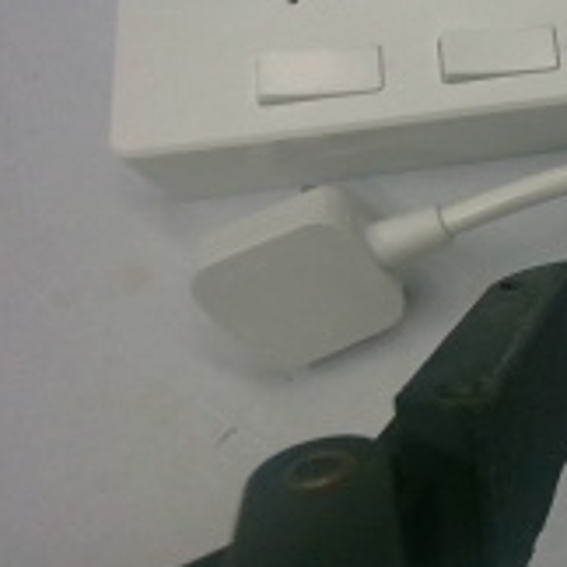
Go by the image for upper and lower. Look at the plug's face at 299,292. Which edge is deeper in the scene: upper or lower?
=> lower
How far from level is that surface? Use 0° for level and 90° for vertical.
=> 58 deg
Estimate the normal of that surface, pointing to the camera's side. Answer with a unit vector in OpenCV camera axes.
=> [-0.01, 0.60, -0.80]
